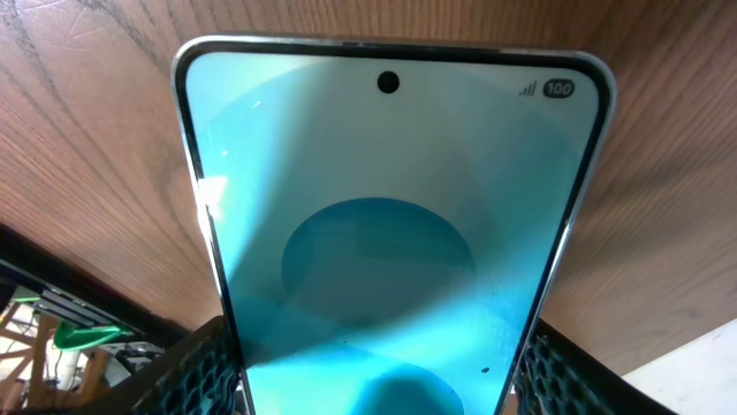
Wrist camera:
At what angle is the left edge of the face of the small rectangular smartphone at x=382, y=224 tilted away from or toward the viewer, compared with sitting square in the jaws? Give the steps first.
Normal (right, down, forward): [-0.07, 0.47, -0.88]
Line between the fingertips: [1.00, 0.01, -0.01]
Result: away by 4 deg
